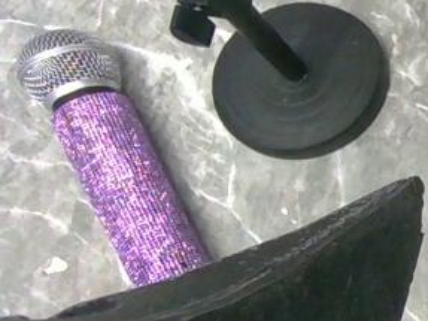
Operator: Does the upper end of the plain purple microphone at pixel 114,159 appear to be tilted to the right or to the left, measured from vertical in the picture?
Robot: to the left
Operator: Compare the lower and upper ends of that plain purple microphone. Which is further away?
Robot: the upper end
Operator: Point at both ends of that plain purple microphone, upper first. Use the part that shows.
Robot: 50,31 and 173,277
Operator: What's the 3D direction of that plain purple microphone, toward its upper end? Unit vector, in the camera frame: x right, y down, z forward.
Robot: (-0.38, -0.83, 0.40)
